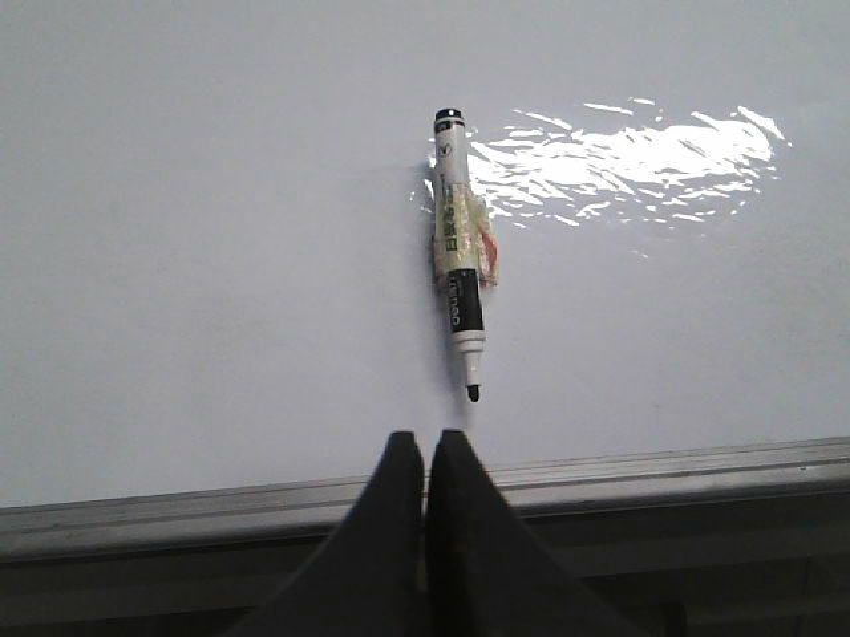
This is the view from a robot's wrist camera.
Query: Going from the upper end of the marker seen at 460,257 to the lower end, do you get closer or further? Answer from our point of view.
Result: Closer.
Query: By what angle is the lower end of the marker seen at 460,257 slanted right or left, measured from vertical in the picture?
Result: 6° right.
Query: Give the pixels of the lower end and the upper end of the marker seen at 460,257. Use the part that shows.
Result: 475,401 and 444,109
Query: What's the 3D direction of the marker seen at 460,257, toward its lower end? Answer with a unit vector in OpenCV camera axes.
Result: x=0.08, y=0.97, z=-0.22
